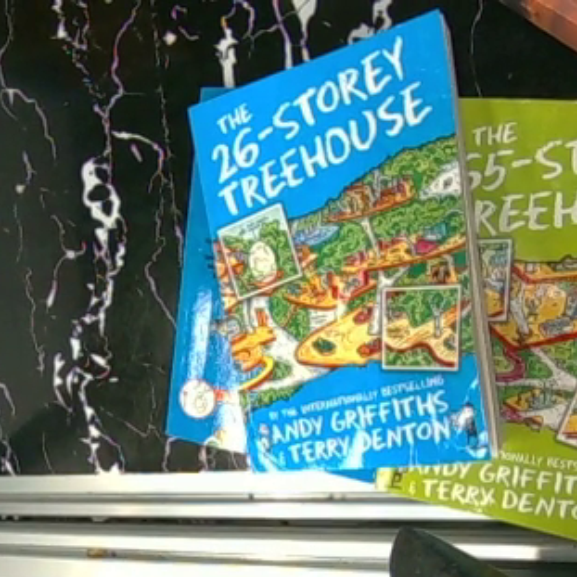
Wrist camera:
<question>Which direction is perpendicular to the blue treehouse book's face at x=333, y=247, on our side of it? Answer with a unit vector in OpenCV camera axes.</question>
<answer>x=-0.42, y=0.01, z=-0.91</answer>
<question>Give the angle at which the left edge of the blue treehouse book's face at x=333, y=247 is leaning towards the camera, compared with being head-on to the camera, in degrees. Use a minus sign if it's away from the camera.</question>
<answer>-21</answer>
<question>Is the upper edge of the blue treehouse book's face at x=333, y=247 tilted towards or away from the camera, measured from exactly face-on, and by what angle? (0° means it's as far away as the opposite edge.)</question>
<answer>2 deg away</answer>
